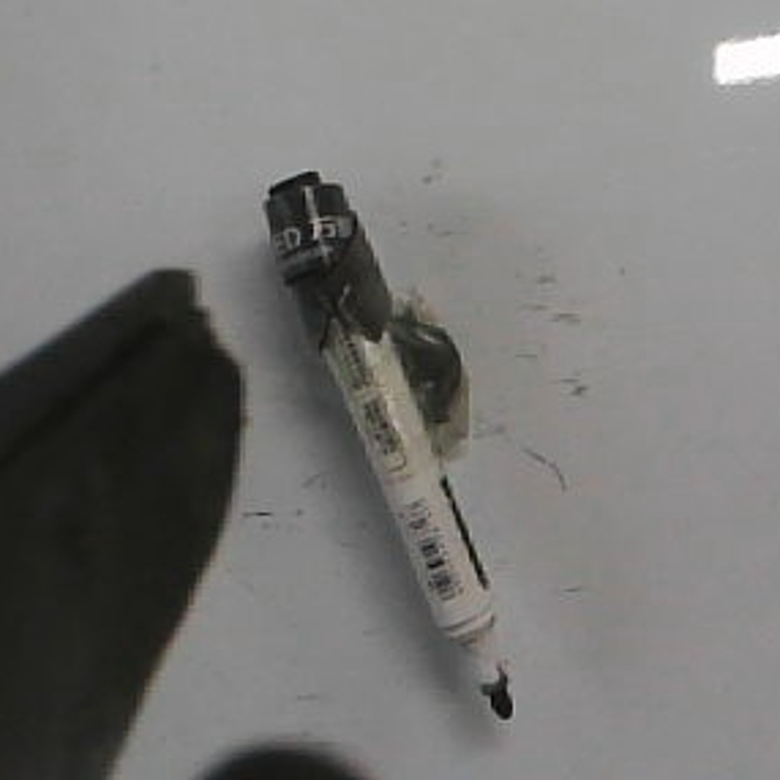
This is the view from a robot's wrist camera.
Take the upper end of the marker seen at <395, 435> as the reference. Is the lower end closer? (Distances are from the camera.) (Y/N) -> N
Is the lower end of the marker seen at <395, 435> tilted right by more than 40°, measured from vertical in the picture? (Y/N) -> N
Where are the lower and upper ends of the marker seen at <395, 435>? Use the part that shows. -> <504, 719> and <295, 176>
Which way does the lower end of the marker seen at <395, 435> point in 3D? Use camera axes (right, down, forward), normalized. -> x=0.38, y=0.92, z=0.14
